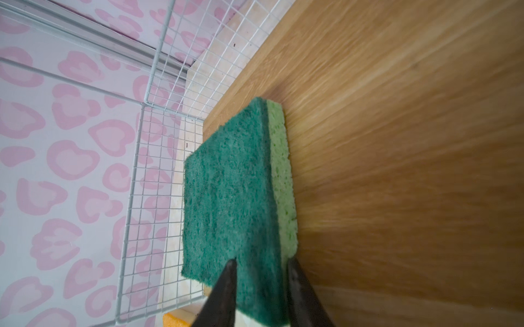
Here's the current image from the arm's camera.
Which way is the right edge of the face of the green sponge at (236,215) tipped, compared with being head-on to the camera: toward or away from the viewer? toward
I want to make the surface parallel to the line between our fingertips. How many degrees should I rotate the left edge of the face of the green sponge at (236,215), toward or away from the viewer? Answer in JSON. {"turn": "toward", "degrees": 52}
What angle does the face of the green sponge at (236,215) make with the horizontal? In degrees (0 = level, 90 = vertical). 1 degree
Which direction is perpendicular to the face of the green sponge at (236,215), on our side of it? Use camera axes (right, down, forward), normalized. x=-0.77, y=-0.13, z=-0.62
